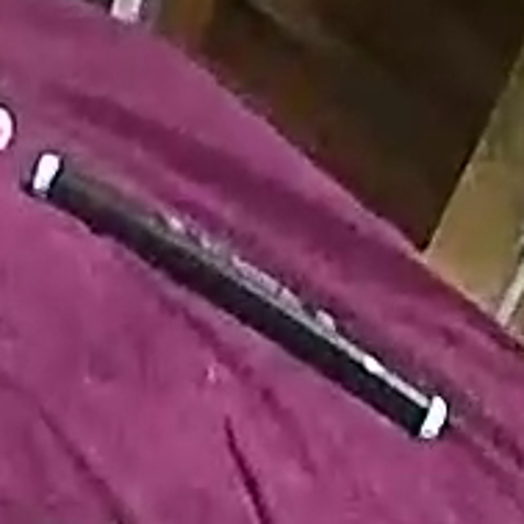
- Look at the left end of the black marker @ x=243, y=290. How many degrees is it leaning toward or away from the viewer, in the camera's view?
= 1° away
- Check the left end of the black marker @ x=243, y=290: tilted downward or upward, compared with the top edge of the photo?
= up
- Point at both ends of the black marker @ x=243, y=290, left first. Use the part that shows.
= x=34, y=165 and x=443, y=430
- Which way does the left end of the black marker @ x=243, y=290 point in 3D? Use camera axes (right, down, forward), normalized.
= x=-0.87, y=-0.49, z=0.01
